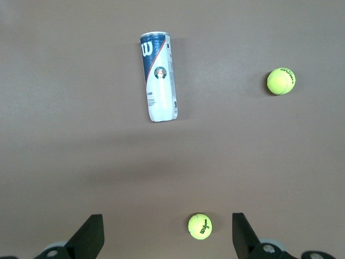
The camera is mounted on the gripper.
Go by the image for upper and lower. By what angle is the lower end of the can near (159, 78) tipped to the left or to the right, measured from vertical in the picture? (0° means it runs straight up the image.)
5° to the right

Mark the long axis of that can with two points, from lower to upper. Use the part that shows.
(163, 121) and (154, 32)

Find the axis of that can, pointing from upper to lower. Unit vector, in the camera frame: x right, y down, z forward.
[0.08, 0.99, 0.14]

